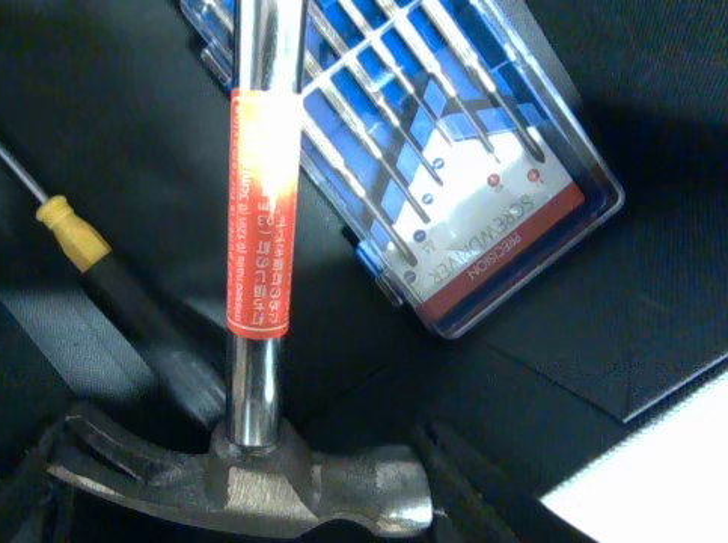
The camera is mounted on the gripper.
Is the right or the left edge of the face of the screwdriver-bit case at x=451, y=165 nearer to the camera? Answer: The left edge
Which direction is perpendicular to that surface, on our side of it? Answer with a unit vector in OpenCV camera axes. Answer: x=0.29, y=0.09, z=-0.95
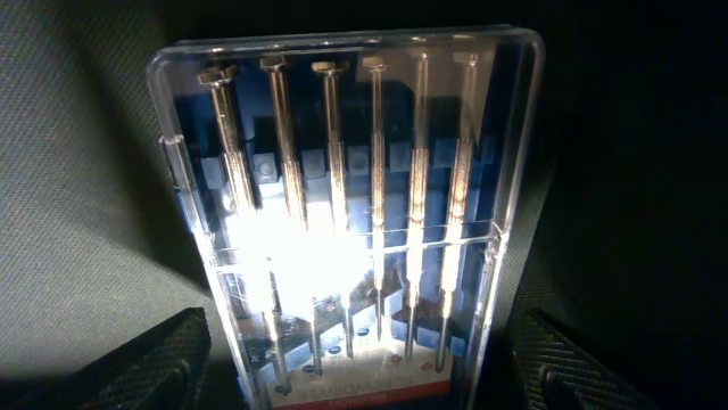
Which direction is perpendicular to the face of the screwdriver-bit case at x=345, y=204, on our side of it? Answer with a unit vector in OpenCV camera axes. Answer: x=0.20, y=0.51, z=-0.83
